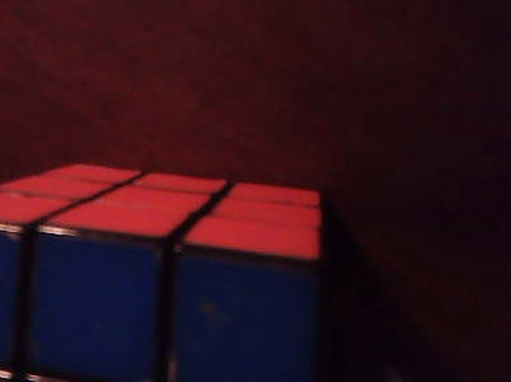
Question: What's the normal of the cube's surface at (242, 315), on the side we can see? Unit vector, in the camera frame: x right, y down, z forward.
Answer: (-0.09, 0.15, -0.98)

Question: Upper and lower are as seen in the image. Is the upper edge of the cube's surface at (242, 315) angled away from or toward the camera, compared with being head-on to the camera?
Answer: Toward.

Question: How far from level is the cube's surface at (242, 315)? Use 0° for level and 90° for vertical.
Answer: 0 degrees.

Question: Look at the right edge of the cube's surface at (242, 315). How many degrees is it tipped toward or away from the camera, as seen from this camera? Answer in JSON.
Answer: {"direction": "toward", "degrees": 7}

